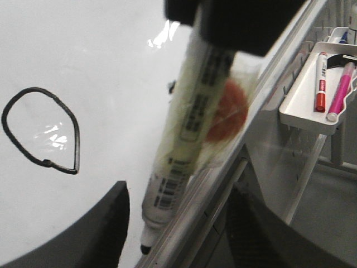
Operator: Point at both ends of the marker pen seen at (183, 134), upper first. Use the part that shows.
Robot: (220, 18) and (145, 254)
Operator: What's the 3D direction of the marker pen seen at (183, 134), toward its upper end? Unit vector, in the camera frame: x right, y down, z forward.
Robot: (0.24, -0.79, -0.57)
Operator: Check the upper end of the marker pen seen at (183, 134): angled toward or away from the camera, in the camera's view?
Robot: Toward the camera.
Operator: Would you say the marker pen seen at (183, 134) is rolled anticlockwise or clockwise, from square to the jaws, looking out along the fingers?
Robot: Clockwise.
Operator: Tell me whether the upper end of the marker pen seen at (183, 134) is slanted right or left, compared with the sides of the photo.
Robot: Right.
